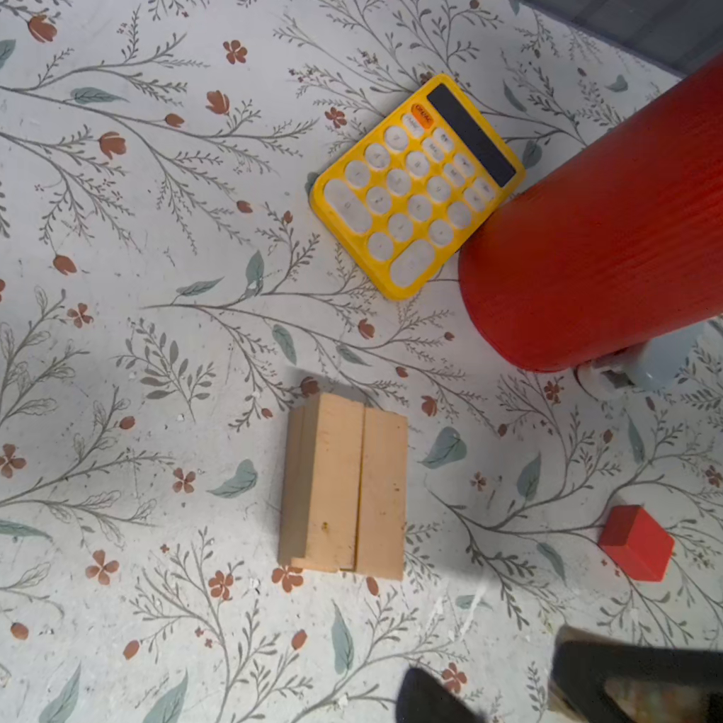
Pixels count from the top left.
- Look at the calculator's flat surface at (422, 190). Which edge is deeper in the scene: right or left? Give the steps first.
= Normal (right, down, forward): (0.55, -0.28, -0.79)
Result: the right edge
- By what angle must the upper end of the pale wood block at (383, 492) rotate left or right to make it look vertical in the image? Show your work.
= Ends: upper (385, 409); lower (381, 578)
Result: turn it 1° left
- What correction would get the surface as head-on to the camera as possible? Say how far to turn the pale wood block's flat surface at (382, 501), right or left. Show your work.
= Normal (right, down, forward): (0.58, -0.31, -0.75)
Result: turn it 38° left
